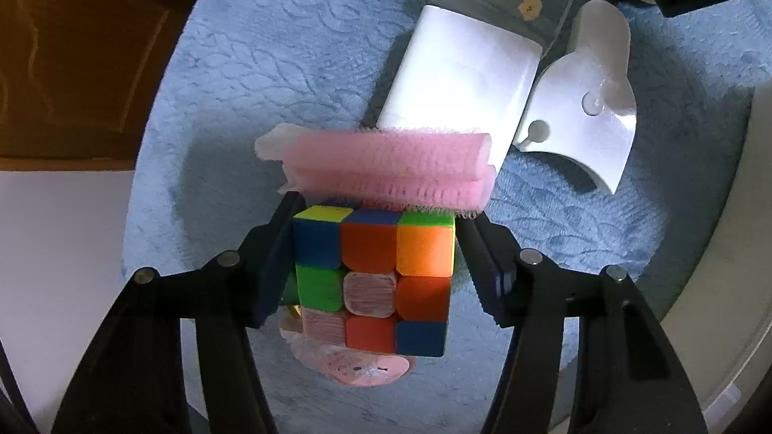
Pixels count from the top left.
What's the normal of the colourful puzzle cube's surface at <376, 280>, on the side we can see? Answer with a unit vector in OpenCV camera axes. [-0.22, 0.27, -0.94]
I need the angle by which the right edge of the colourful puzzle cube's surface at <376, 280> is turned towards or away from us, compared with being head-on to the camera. 17 deg towards
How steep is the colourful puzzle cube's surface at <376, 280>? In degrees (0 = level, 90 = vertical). 2 deg
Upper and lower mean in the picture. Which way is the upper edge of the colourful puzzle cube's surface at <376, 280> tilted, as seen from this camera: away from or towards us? Towards
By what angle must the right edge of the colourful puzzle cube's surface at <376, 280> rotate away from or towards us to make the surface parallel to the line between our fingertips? Turn it 15 deg away from us
